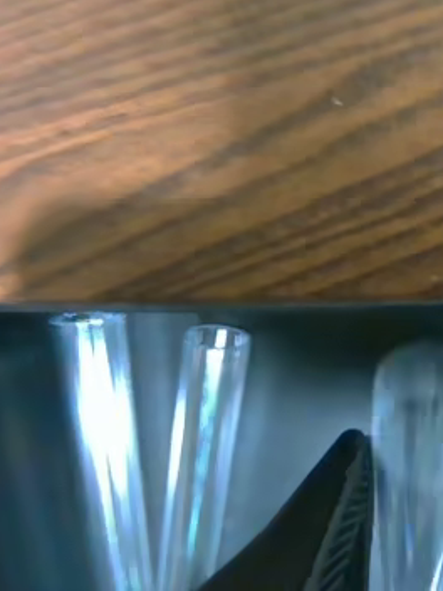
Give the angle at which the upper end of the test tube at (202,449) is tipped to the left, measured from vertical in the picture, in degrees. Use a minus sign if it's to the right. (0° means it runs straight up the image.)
-8
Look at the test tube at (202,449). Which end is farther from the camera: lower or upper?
the lower end
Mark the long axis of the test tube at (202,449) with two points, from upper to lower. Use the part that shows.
(219,325) and (183,590)
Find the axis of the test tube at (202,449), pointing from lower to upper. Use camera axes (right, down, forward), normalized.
(0.13, -0.96, -0.25)
